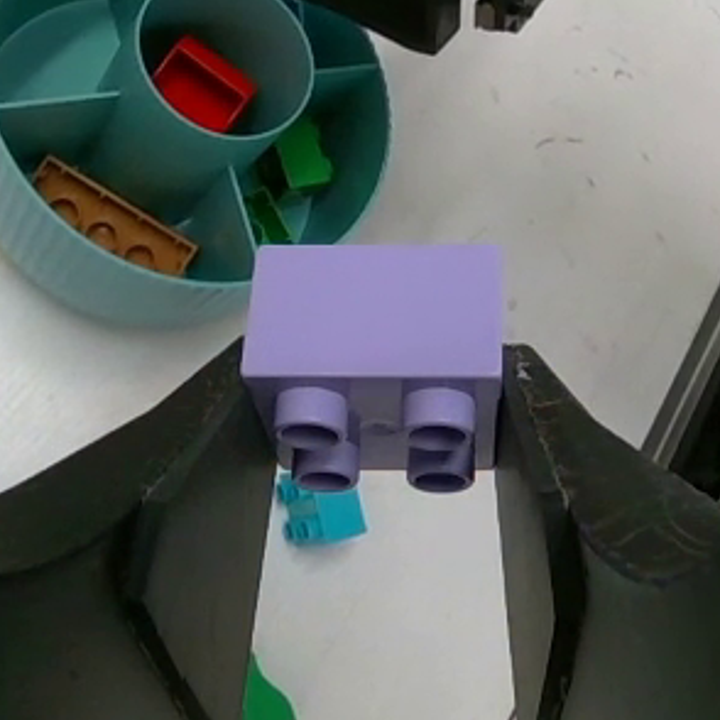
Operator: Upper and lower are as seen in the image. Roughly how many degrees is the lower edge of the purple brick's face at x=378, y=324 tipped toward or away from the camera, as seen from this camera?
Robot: toward by 25°
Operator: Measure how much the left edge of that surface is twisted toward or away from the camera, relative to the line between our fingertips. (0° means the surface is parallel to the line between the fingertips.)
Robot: away by 1°
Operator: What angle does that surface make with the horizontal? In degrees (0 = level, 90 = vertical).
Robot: 33°
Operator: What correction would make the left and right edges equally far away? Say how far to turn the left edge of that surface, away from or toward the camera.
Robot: turn it toward the camera by 5°
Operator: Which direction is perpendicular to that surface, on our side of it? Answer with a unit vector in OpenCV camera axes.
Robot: (-0.09, -0.39, -0.92)
